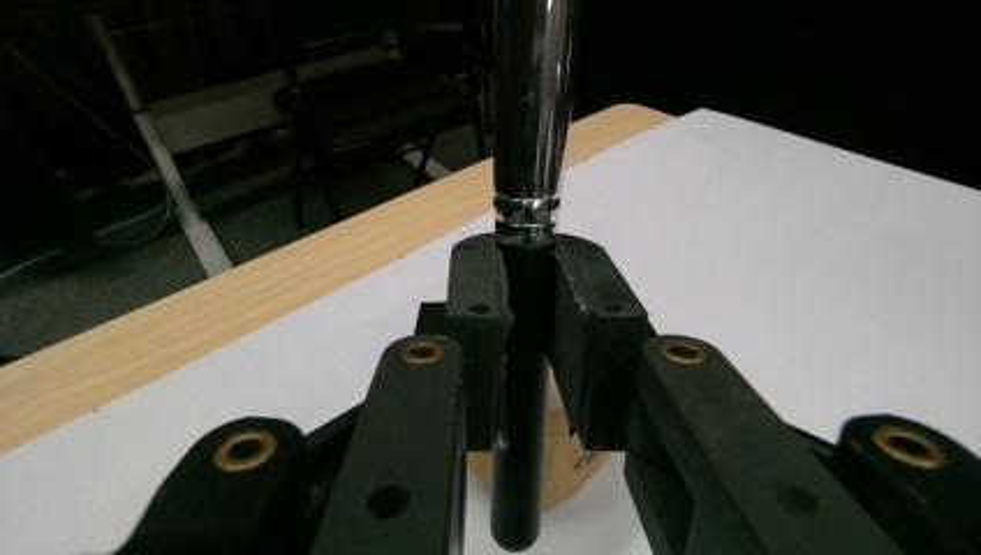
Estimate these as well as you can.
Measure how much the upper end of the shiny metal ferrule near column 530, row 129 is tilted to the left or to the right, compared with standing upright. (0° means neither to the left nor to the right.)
0 deg.
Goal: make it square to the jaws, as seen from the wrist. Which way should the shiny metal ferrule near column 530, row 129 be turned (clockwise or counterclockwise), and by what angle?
0 deg.
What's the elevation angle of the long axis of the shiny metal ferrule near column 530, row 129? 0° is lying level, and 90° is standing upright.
77 deg.
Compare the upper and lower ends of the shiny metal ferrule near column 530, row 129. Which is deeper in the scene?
The lower end.
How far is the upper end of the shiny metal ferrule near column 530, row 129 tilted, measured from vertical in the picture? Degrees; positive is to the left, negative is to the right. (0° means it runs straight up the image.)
-2
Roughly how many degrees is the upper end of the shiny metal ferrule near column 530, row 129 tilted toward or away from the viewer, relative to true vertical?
Away from the viewer by 13 deg.
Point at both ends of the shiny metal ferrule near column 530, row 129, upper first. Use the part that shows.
column 534, row 1 and column 527, row 243
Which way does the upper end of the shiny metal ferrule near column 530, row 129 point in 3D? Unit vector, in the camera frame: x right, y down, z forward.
[-0.01, -0.88, -0.47]
